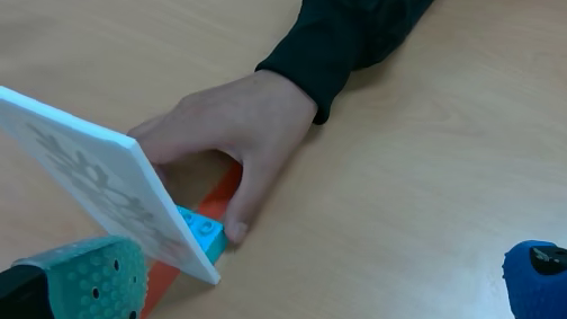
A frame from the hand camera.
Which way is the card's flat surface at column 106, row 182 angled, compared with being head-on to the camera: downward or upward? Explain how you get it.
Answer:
Normal (right, down, forward): x=-0.49, y=0.72, z=-0.50
Result: Downward
